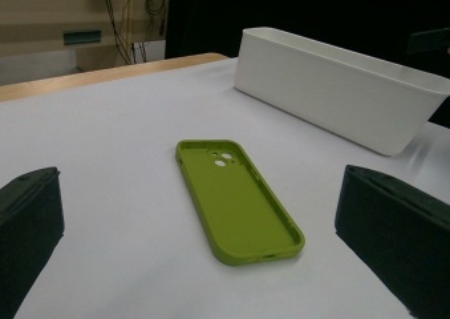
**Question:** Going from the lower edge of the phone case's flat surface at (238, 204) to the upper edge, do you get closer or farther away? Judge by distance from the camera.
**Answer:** Farther away

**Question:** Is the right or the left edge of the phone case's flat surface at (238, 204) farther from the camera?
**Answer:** The right edge

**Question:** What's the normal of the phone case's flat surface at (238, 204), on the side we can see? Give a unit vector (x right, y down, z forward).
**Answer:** (0.23, -0.80, -0.55)

